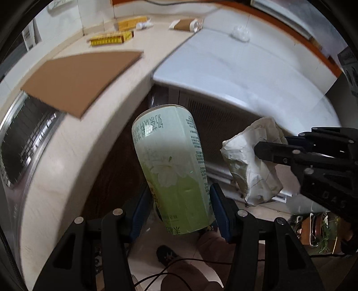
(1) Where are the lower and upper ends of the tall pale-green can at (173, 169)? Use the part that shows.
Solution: (189, 233) and (158, 105)
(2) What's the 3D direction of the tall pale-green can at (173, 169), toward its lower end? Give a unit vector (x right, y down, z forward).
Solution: [0.23, 0.97, -0.04]
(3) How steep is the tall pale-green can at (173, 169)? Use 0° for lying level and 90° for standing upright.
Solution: 24°.
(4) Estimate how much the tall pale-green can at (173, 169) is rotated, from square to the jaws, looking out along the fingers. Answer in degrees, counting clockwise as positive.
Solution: -14
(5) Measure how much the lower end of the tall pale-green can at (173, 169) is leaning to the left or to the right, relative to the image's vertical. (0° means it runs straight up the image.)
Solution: 14° to the right.
